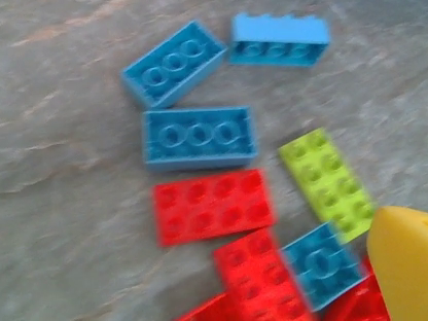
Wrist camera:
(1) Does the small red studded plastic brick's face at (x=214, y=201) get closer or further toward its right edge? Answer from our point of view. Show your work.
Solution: Normal (right, down, forward): [0.14, -0.24, -0.96]
Result: Further.
